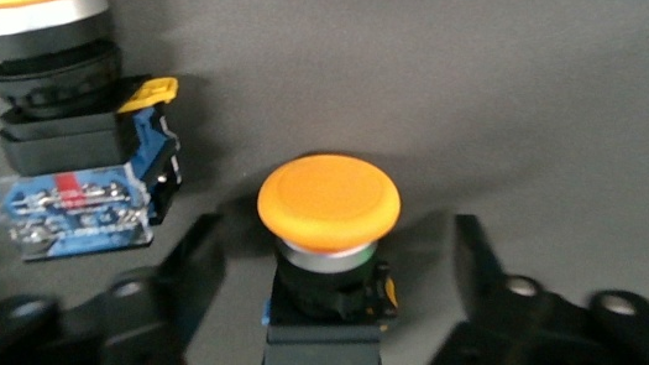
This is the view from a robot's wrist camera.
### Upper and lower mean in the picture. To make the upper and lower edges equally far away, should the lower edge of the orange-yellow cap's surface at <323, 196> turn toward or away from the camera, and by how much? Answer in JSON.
{"turn": "away", "degrees": 46}

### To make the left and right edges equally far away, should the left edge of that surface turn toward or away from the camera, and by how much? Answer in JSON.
{"turn": "toward", "degrees": 1}

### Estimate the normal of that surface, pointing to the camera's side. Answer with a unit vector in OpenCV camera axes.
[-0.01, -0.74, -0.67]

